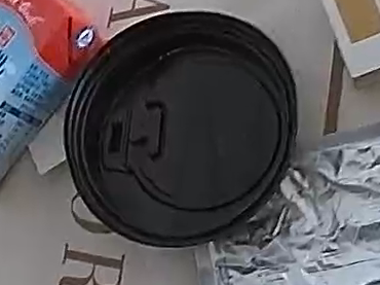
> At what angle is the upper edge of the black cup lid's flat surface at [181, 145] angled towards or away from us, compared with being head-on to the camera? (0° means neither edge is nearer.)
away by 14°
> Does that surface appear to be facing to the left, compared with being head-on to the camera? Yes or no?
yes
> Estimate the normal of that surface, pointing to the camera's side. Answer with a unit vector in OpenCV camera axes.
[-0.29, -0.23, -0.93]
